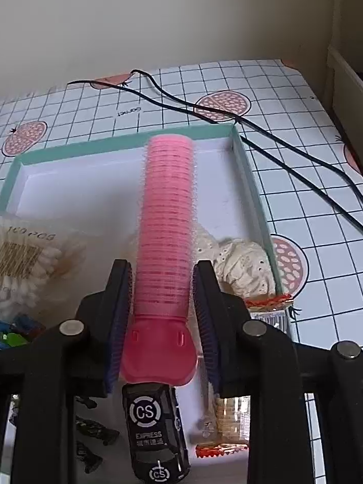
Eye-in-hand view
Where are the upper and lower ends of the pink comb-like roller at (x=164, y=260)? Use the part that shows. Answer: (x=173, y=134) and (x=155, y=384)
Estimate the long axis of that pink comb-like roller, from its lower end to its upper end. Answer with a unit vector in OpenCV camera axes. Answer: [0.05, -0.95, 0.32]
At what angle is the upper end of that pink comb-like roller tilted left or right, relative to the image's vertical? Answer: Right by 4°.
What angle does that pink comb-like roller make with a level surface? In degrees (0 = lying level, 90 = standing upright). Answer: 12°.
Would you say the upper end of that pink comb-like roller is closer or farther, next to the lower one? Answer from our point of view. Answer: Farther.
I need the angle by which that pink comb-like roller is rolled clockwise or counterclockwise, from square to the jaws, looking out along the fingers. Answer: Clockwise by 6°.
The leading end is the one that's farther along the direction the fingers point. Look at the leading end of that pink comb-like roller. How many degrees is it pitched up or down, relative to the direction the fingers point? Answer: Up by 47°.
